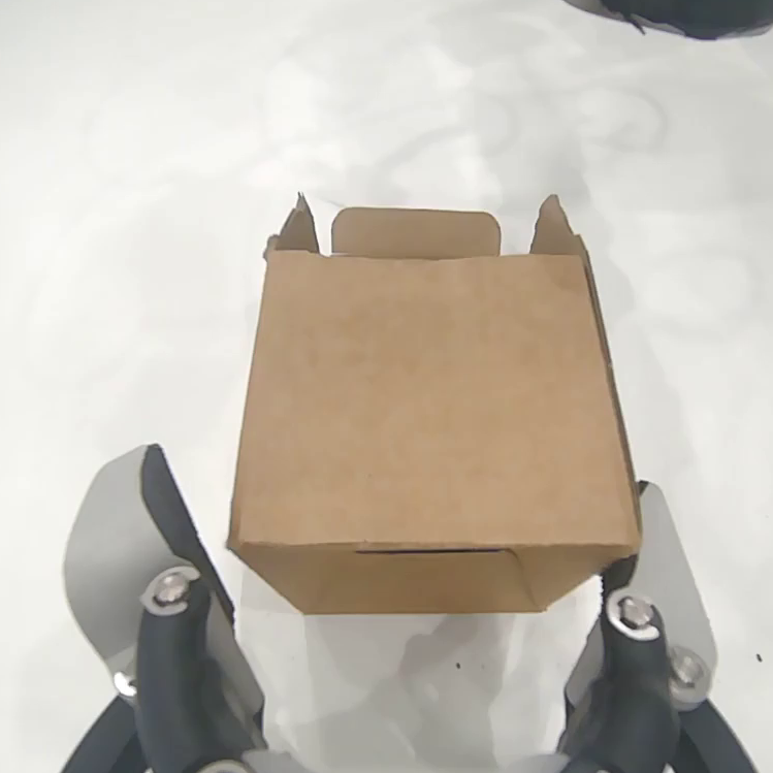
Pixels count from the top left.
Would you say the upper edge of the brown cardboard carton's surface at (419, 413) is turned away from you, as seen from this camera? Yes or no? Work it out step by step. Normal (right, down, forward): [-0.02, -0.48, -0.88]
Result: Yes.
